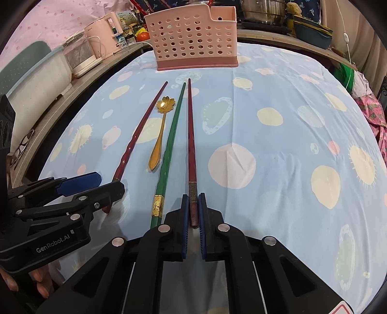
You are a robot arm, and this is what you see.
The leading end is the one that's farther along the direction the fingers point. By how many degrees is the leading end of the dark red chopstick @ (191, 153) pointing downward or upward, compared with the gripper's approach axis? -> 41° upward.
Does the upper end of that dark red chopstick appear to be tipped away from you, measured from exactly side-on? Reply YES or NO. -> YES
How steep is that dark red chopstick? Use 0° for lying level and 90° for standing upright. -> 1°.
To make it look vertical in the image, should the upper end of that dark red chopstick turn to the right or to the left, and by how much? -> Turn it 2° to the right.
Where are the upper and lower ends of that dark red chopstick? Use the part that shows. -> (189, 78) and (194, 228)
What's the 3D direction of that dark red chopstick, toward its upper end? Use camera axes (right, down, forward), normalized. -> [-0.03, -0.81, 0.59]
